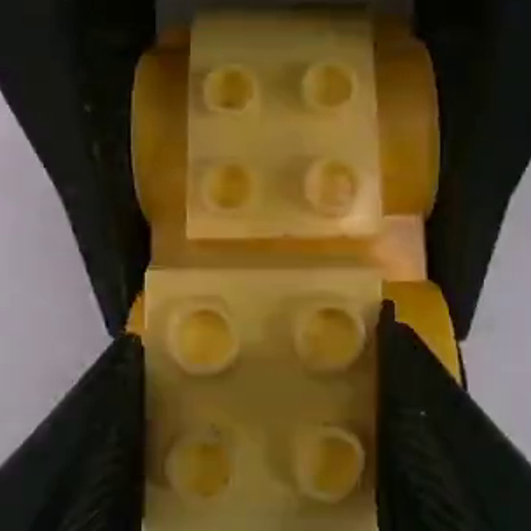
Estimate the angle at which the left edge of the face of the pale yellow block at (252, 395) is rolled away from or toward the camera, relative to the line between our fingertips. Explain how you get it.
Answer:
Normal (right, down, forward): [0.05, 0.03, -1.00]
Line between the fingertips: [1.00, -0.01, 0.00]
Result: 3 deg toward the camera.
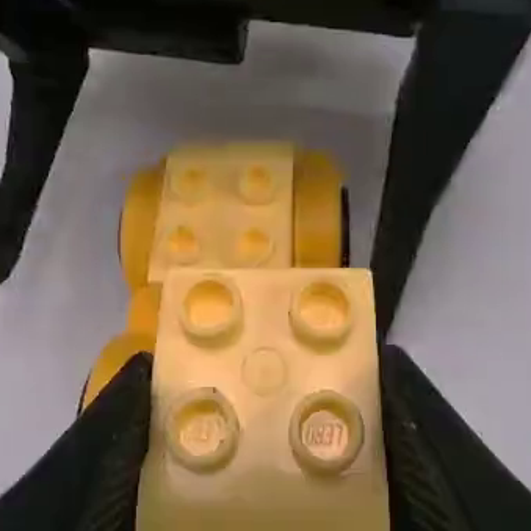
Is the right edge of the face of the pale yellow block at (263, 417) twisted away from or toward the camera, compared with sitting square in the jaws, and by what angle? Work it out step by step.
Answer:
Normal (right, down, forward): [-0.04, -0.35, -0.94]
Line between the fingertips: [1.00, -0.01, 0.00]
Result: 2 deg toward the camera.
